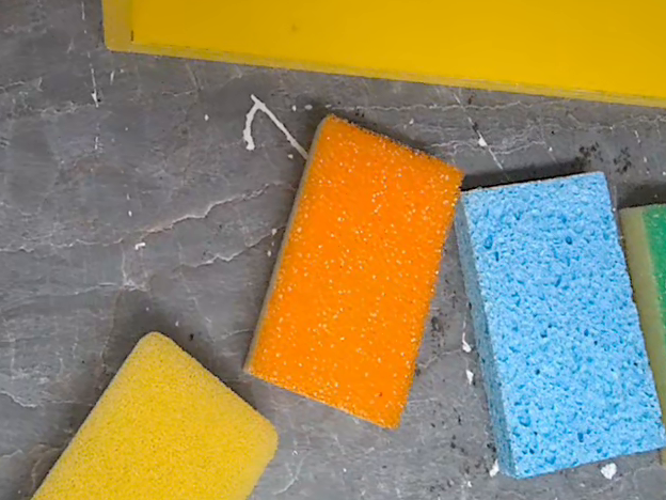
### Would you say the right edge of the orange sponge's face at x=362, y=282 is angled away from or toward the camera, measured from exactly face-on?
away

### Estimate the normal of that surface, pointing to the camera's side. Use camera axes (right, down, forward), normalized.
[0.26, -0.11, -0.96]

